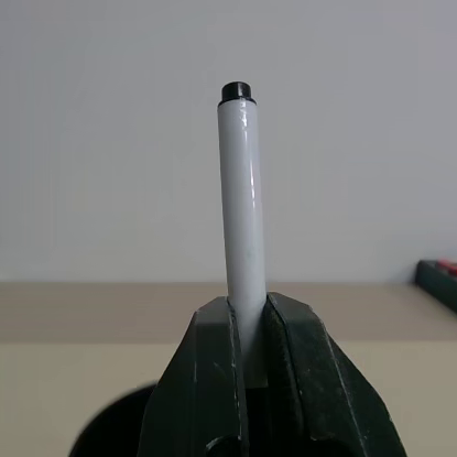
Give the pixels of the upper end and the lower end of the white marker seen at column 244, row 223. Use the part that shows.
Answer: column 235, row 82 and column 251, row 357
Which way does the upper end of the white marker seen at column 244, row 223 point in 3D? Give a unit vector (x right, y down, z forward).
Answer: (-0.05, -0.97, 0.22)
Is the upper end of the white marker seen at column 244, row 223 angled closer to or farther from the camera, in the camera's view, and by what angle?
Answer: 15 degrees farther
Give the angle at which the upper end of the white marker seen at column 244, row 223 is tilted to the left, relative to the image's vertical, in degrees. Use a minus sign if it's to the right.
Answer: 3
